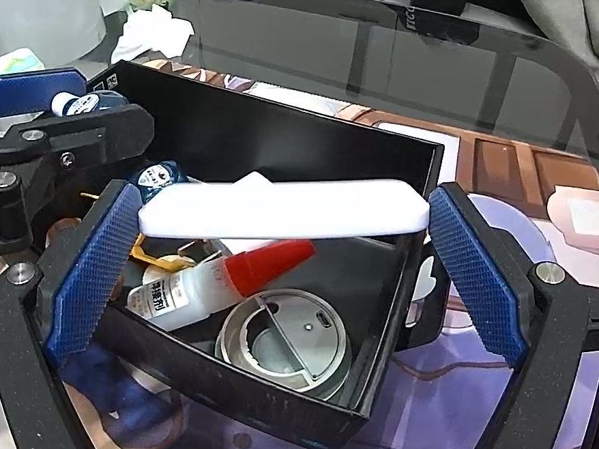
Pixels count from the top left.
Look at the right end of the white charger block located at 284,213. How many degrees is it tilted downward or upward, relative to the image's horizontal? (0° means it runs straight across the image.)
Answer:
Up by 2 degrees.
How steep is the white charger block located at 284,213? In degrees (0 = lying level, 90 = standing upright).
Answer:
3 degrees.
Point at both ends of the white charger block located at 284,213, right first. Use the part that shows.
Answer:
428,202 and 139,212
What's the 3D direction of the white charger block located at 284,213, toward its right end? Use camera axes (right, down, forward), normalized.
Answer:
(1.00, -0.04, 0.02)
